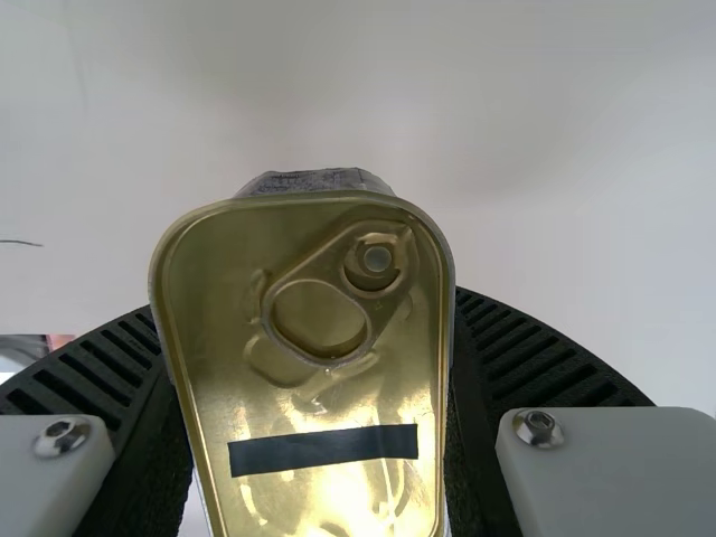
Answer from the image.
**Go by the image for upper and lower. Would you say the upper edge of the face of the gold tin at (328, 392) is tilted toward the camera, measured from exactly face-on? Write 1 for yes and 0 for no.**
1

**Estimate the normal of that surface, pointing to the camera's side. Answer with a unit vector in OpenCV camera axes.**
[0.06, 0.24, -0.97]

